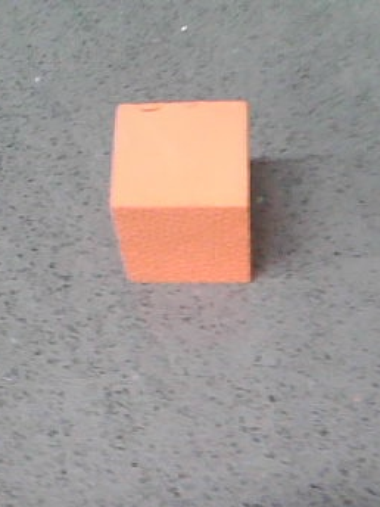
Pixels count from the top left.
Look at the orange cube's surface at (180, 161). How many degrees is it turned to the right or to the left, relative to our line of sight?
Left by 6°
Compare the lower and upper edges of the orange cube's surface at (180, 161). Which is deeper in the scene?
Upper
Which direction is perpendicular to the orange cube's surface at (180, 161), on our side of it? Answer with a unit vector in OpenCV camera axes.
[-0.07, -0.58, -0.81]
